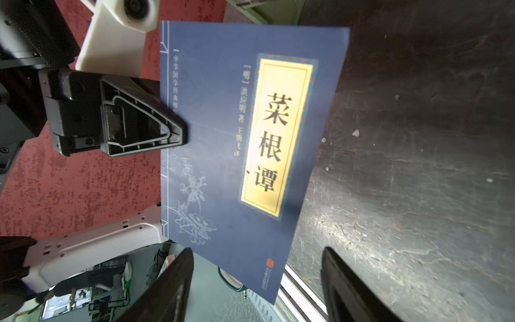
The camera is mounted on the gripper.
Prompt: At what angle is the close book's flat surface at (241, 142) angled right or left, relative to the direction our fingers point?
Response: left by 26 degrees

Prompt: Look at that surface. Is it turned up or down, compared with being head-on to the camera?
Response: down

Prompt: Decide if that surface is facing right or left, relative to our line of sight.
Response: left

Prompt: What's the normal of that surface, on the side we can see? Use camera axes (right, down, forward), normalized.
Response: [-0.42, 0.27, -0.87]

